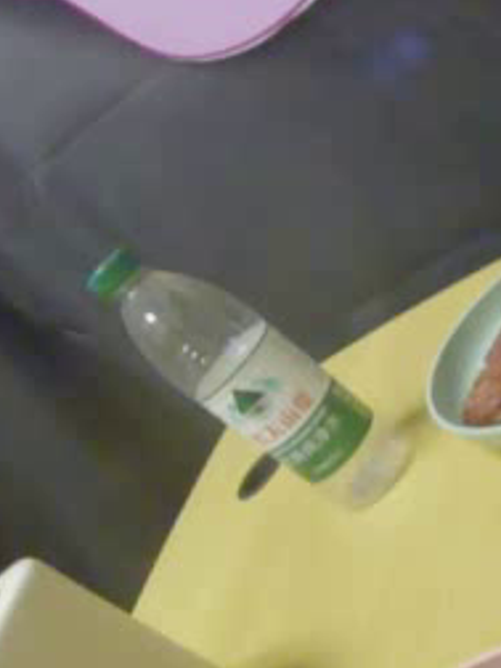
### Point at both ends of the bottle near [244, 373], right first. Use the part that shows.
[392, 485] and [99, 264]

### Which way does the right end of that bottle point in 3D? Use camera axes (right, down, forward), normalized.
(0.75, 0.66, 0.08)

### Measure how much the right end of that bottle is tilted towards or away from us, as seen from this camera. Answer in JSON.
{"direction": "away", "degrees": 6}

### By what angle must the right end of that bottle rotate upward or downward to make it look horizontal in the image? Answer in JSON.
{"turn": "up", "degrees": 37}

